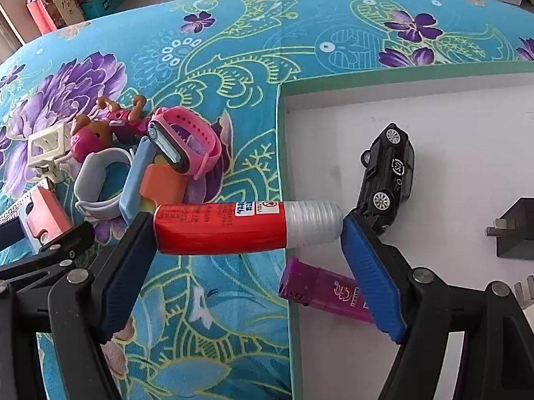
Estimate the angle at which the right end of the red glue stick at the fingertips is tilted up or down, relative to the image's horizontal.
up by 3 degrees
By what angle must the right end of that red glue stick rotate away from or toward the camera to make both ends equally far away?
turn it toward the camera by 1 degree
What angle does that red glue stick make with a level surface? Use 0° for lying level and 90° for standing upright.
10 degrees
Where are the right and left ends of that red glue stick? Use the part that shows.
x=343, y=220 and x=154, y=230
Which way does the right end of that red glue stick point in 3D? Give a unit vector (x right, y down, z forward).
x=1.00, y=-0.06, z=0.08
